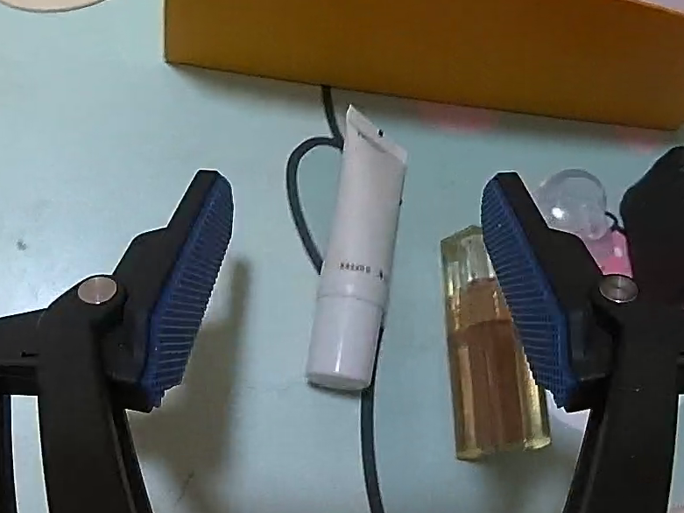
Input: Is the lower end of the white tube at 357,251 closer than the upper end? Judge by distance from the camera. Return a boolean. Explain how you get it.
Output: Ends: lower 335,391; upper 378,110
Axis, upper to lower (right, down, forward): x=-0.15, y=0.89, z=-0.43
Result: True
